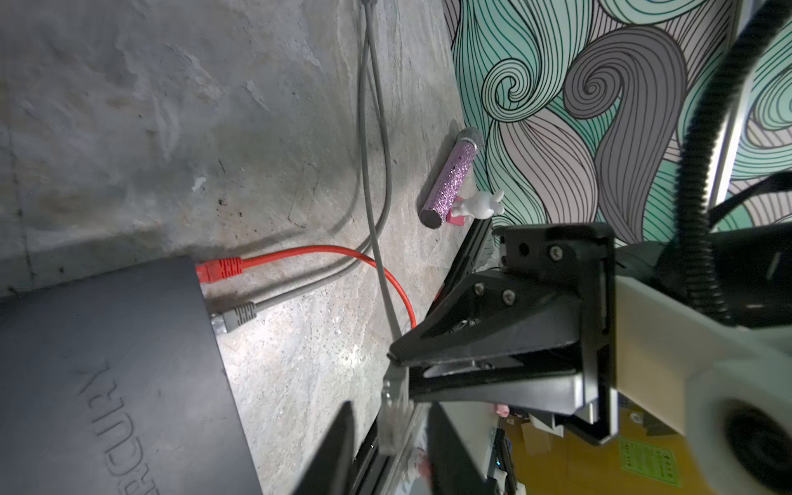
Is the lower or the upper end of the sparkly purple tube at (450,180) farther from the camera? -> The upper end.
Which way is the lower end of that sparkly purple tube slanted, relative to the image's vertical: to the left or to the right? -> To the left.
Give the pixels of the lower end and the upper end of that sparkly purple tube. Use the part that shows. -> (428,227) and (475,128)
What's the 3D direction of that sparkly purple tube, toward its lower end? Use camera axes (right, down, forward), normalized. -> (-0.41, 0.72, -0.56)
